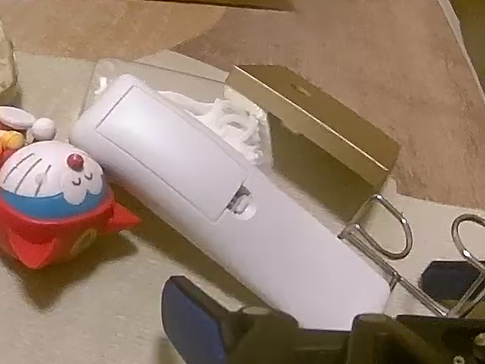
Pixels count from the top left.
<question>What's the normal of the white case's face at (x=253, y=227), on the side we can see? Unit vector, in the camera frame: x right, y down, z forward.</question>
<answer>(0.24, -0.07, -0.97)</answer>
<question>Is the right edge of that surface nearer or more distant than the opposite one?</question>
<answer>more distant</answer>
